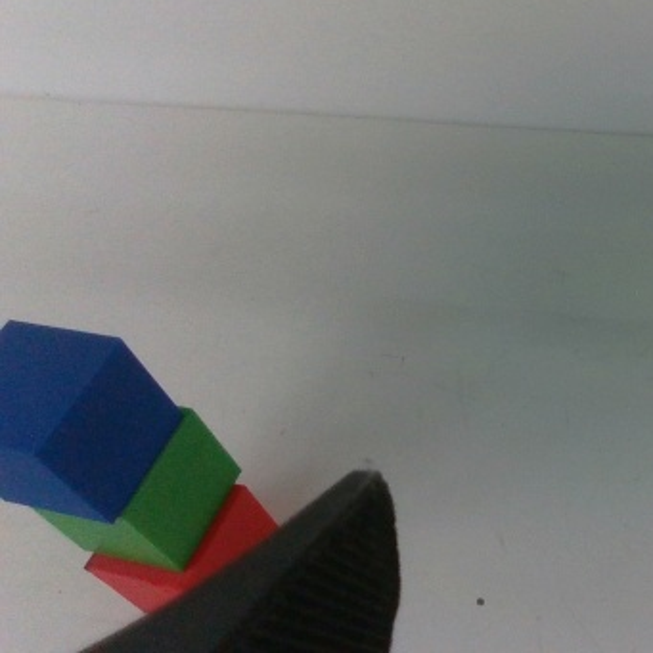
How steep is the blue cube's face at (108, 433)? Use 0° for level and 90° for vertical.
80°
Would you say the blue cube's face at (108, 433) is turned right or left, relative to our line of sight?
right
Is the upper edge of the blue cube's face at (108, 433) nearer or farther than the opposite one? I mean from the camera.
nearer
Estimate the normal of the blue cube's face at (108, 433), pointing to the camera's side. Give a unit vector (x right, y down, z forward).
[0.77, 0.07, -0.63]
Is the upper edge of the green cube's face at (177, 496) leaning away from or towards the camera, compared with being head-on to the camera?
towards
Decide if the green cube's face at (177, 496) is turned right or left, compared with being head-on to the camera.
right
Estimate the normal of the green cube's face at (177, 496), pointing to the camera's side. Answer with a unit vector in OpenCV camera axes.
[0.81, 0.13, -0.58]
